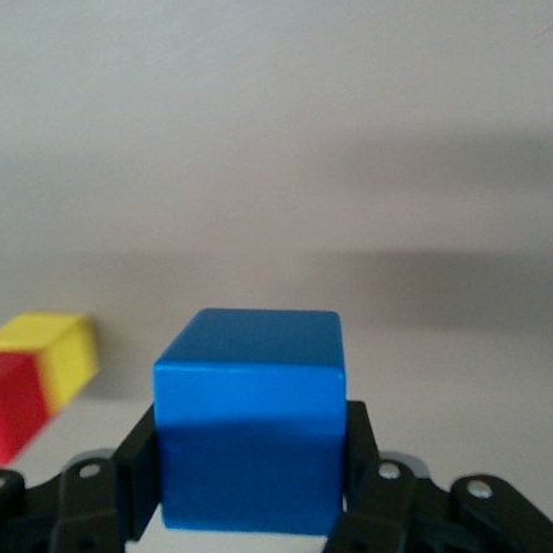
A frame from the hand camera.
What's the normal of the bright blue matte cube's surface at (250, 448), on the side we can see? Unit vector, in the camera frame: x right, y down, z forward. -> (-0.07, 0.20, -0.98)
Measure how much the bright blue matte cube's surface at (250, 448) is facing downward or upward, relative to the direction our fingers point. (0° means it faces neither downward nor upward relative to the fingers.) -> 2° downward.
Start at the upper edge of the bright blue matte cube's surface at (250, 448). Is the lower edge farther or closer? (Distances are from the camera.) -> Farther.
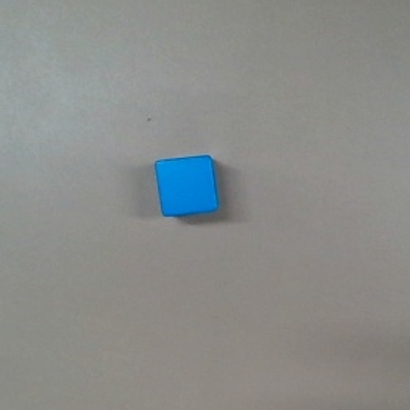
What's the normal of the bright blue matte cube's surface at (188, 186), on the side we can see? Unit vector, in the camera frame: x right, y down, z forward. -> (-0.01, 0.02, -1.00)
